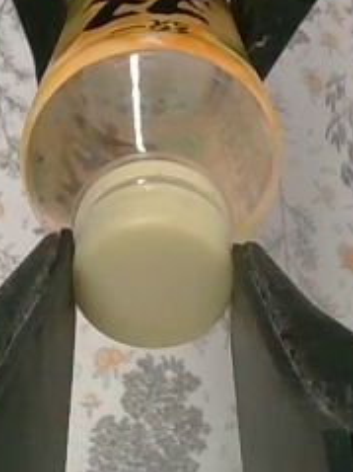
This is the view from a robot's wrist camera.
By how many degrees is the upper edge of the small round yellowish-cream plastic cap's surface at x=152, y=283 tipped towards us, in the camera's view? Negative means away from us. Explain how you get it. Normal (right, down, forward): [0.04, 0.52, -0.86]
Result: 34
